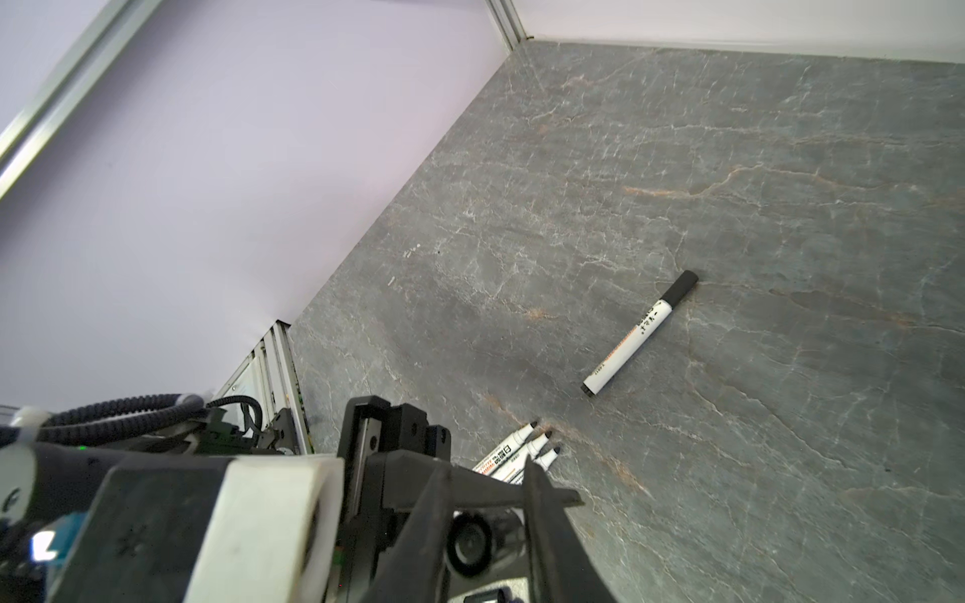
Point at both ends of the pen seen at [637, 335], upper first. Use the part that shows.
[694, 272] and [585, 393]
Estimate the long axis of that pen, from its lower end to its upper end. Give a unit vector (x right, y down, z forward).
x=0.68, y=-0.73, z=-0.07
